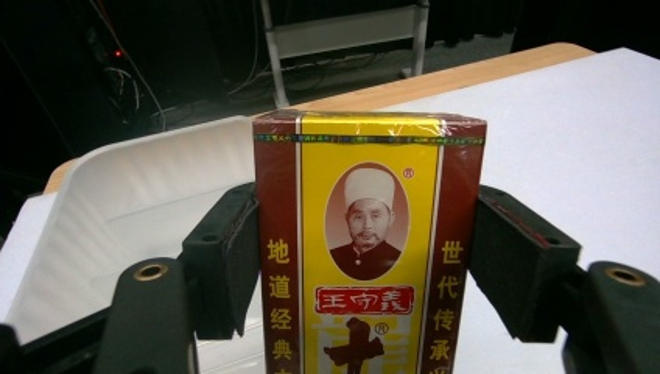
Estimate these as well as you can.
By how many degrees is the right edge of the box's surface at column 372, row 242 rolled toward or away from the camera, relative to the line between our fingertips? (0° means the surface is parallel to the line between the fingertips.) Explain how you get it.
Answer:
Normal (right, down, forward): x=-0.01, y=0.21, z=-0.98
Line between the fingertips: x=1.00, y=0.00, z=0.00
Result: toward by 1 degree
